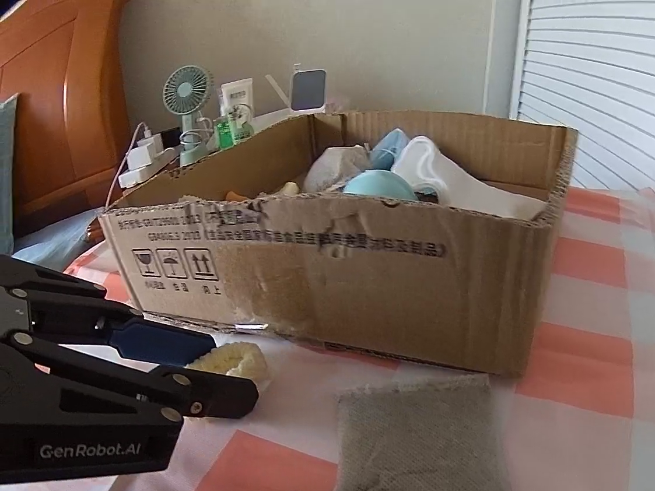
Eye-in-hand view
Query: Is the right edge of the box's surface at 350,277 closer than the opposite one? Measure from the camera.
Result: yes
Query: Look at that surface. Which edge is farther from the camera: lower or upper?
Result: lower
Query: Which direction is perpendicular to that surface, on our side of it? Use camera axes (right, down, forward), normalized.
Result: x=-0.46, y=0.45, z=-0.76
